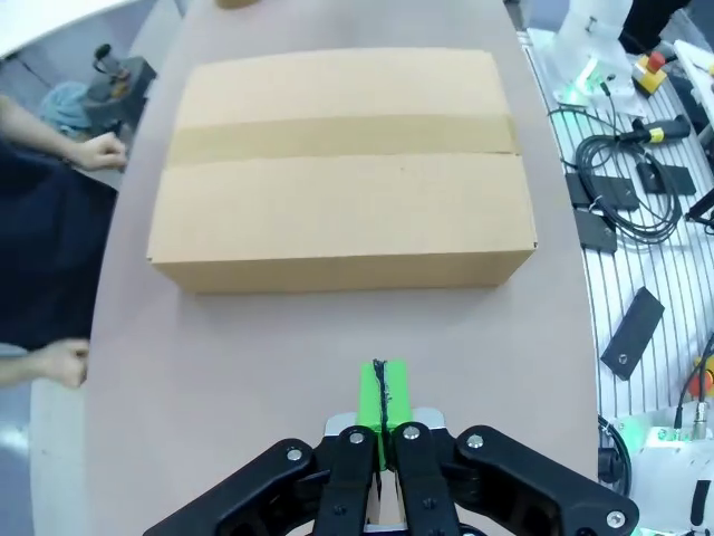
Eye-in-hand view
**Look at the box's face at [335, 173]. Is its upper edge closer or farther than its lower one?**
Farther.

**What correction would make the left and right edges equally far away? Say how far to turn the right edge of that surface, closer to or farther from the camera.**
Turn it farther from the camera by 5°.

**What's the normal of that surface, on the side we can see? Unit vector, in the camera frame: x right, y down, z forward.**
[-0.03, -0.32, -0.95]

